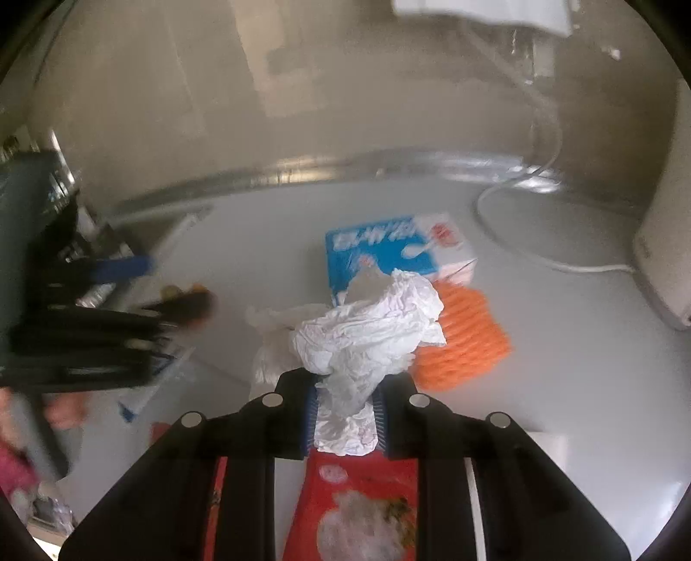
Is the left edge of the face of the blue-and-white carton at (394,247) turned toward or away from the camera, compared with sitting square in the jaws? Away.
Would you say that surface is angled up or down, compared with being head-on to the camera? Up.
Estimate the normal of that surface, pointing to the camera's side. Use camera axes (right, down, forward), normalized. (-0.16, -0.64, -0.75)
